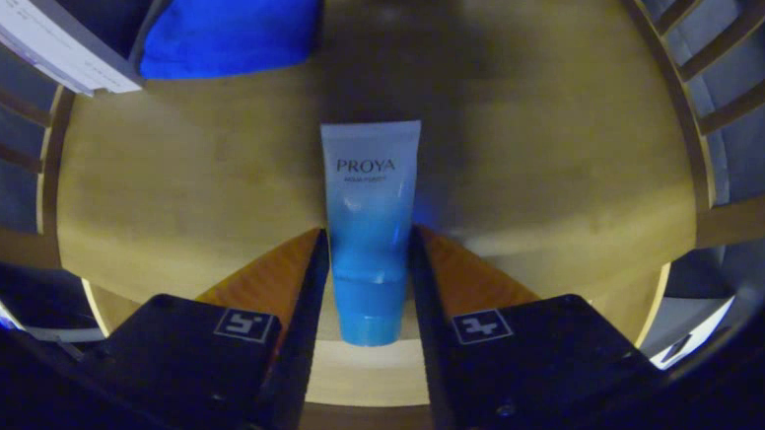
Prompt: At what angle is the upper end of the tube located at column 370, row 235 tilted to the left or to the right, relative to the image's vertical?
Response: 0 degrees

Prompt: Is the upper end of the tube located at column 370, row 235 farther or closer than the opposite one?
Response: closer

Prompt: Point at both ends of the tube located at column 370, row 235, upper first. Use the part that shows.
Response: column 370, row 119 and column 371, row 346

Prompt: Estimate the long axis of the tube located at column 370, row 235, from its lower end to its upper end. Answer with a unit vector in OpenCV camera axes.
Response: (0.00, -0.96, -0.29)

